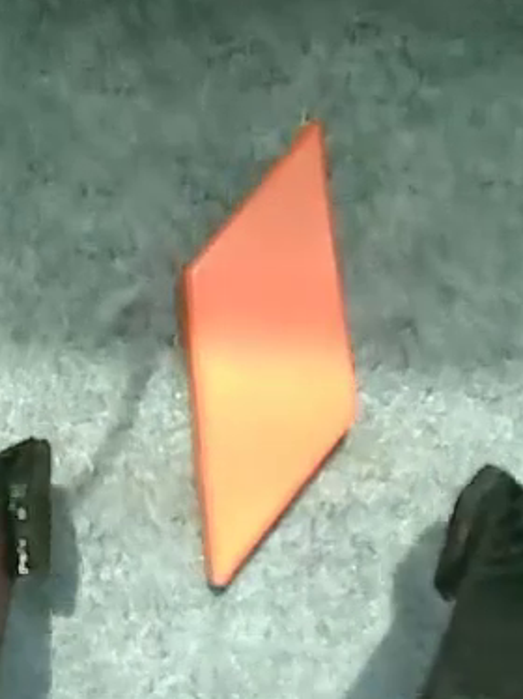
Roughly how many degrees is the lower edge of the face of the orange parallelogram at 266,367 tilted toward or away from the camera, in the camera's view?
toward the camera by 6°
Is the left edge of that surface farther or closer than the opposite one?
closer
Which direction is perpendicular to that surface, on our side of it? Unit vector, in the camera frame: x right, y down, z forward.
x=0.21, y=-0.12, z=-0.97
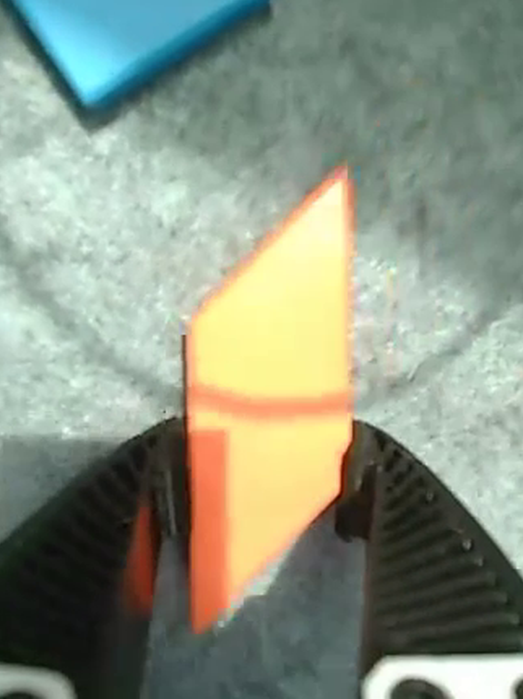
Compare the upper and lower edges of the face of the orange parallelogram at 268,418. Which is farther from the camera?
the lower edge
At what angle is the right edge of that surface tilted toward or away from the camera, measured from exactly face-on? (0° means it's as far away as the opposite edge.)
away from the camera by 3°
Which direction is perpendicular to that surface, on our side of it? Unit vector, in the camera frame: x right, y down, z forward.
x=0.05, y=0.16, z=-0.99
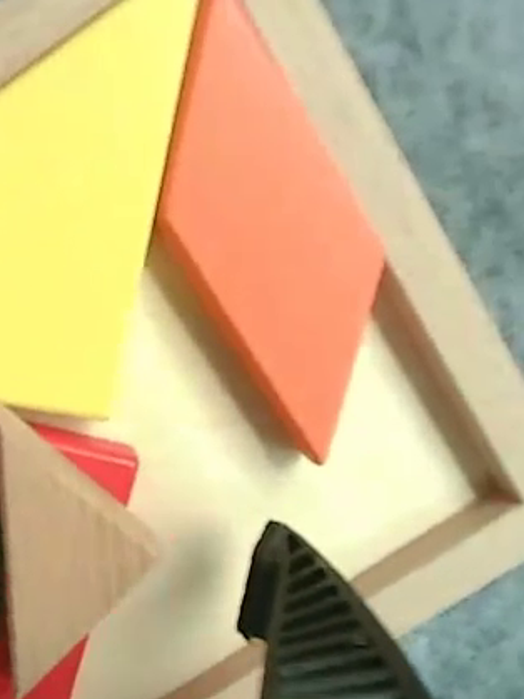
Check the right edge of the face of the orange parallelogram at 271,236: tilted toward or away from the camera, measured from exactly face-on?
away from the camera
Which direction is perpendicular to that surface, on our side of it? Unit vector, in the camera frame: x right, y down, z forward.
x=0.34, y=0.15, z=-0.93
